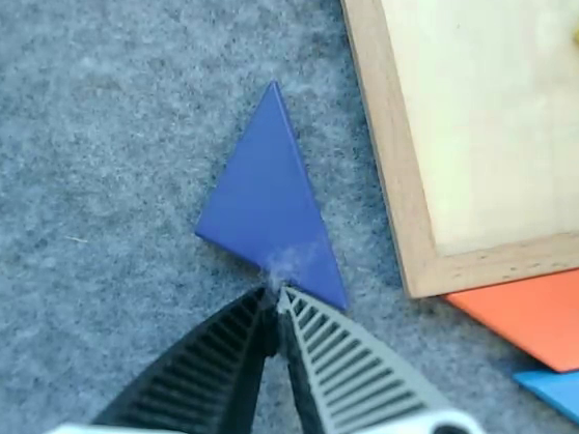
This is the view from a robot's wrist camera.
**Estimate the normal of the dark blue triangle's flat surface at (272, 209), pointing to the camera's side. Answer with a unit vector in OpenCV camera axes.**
(-0.08, -0.10, -0.99)

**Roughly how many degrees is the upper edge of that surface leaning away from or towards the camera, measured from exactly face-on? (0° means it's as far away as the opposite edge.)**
7 degrees away from the camera

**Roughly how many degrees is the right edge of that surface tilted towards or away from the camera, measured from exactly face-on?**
7 degrees towards the camera

